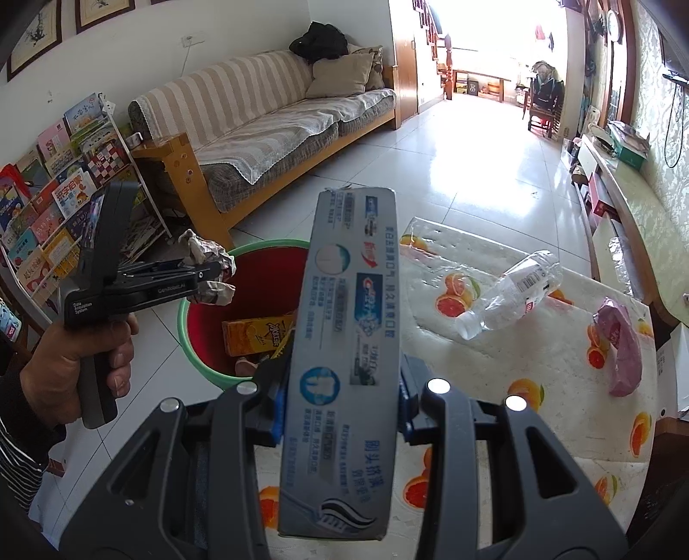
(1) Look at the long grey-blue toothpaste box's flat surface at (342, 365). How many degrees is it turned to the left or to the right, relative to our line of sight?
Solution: 0°
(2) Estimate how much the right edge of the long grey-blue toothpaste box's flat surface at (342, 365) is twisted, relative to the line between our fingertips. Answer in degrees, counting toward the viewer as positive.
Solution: 0
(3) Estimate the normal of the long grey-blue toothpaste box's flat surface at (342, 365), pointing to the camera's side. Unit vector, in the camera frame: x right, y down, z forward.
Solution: (0.01, -0.44, -0.90)
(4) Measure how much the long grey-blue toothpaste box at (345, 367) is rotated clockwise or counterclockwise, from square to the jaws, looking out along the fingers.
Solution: clockwise by 6°
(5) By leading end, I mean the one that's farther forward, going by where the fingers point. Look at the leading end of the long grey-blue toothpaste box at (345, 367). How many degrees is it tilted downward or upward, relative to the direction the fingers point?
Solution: upward by 47°
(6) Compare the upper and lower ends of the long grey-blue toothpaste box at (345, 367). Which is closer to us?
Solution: the lower end
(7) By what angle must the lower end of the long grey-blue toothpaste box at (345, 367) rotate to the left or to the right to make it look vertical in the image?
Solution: turn it to the right by 4°
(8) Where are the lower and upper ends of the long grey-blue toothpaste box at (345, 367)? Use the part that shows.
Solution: (330, 541) and (357, 185)
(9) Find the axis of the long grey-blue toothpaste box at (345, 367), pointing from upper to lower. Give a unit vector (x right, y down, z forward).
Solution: (-0.07, 0.90, -0.44)
